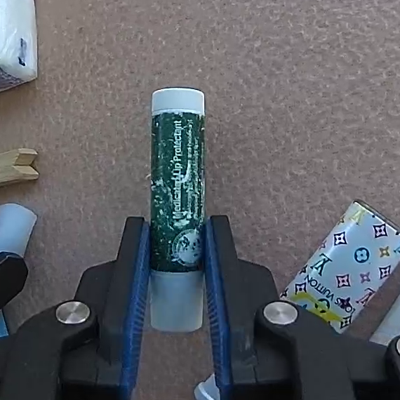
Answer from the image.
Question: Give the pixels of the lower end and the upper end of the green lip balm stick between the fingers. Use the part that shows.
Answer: <175, 332> and <178, 87>

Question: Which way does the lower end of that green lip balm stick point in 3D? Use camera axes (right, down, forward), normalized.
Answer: [-0.01, 1.00, 0.02]

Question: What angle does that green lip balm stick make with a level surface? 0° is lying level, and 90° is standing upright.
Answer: 3 degrees.

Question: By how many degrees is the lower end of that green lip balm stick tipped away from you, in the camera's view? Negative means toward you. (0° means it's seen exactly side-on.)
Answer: 3

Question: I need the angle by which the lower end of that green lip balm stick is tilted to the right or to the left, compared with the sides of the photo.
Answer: 1 degree to the left.

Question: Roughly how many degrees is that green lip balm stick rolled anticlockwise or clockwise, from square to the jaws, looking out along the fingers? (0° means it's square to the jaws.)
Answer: 1 degree clockwise.

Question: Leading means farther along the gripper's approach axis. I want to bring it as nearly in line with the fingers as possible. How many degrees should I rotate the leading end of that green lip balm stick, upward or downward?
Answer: Turn it 66 degrees downward.

